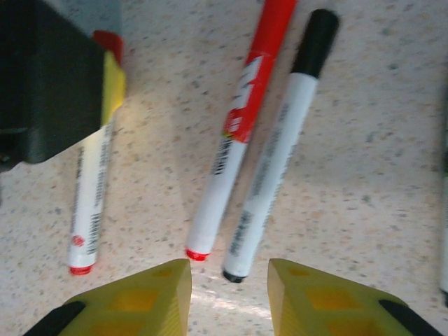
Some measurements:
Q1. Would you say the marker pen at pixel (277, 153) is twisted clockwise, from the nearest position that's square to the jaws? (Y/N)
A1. Y

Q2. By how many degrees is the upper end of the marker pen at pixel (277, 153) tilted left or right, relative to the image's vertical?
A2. 19° right.

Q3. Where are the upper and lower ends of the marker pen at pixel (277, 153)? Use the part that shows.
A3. (327, 9) and (231, 281)

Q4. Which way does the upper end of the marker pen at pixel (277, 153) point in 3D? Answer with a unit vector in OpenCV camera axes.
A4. [0.31, -0.94, -0.12]

